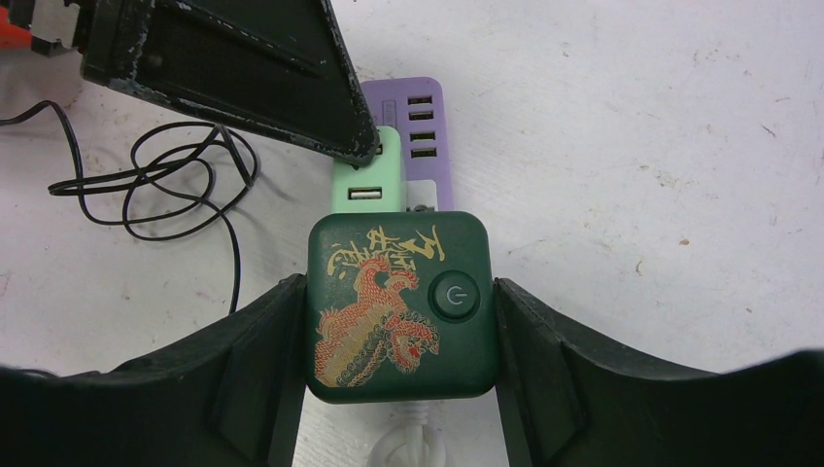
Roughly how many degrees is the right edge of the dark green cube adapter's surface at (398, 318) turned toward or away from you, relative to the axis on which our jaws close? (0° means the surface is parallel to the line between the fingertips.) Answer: 1° away
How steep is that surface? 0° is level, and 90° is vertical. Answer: 4°
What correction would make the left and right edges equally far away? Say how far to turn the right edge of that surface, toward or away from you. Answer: 0°
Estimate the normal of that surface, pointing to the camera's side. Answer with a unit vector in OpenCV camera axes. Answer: [0.03, -0.32, -0.95]
